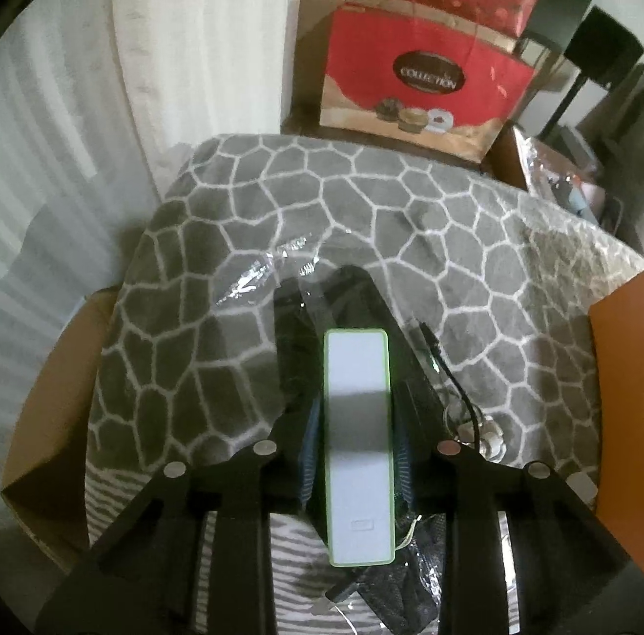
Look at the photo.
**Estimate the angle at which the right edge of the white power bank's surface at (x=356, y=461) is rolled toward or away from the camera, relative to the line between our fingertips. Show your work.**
Normal (right, down, forward): x=-0.10, y=-0.37, z=-0.92
Line between the fingertips: x=0.99, y=0.01, z=-0.10
Result: Toward the camera by 1°.

